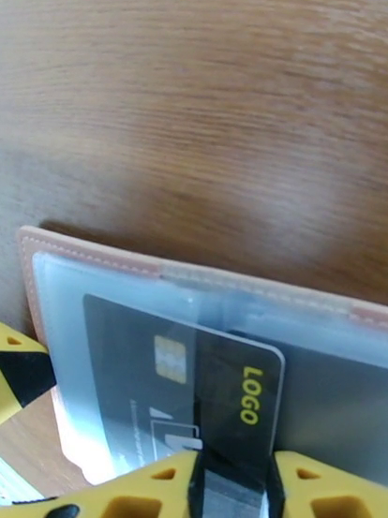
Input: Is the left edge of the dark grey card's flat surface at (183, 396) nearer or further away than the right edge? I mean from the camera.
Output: Further away.
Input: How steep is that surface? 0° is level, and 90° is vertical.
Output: 4 deg.
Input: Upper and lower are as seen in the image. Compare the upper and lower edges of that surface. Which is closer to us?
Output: The upper edge.
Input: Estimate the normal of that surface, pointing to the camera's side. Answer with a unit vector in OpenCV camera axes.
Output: (-0.52, 0.23, -0.82)
